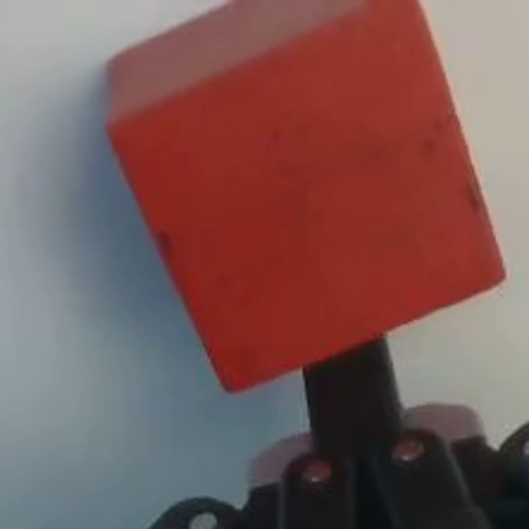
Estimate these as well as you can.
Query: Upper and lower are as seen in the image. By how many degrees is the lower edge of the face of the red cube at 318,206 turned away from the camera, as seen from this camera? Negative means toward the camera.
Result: 14
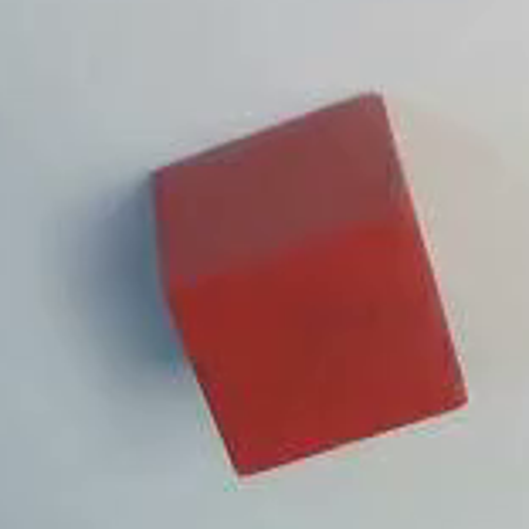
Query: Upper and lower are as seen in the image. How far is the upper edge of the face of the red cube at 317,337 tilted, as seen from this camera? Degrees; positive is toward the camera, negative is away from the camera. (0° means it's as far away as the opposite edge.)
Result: 36
